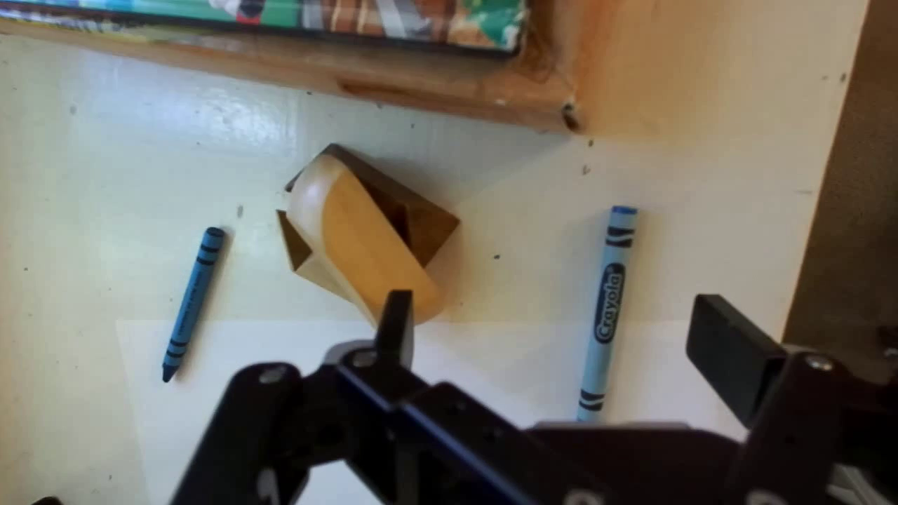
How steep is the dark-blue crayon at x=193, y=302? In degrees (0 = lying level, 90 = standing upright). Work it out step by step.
Ends: lower x=166, y=382; upper x=218, y=226
Axis, upper to lower (right, down, forward): (-0.41, 0.87, 0.27)
Up: (-0.32, 0.15, -0.93)
Result: 1 degree
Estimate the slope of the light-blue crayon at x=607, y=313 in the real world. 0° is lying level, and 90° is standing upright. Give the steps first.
Ends: upper x=625, y=205; lower x=588, y=423
Axis, lower to upper (right, down, forward): (0.09, -0.97, -0.23)
Up: (-0.32, 0.15, -0.93)
Result: 2 degrees
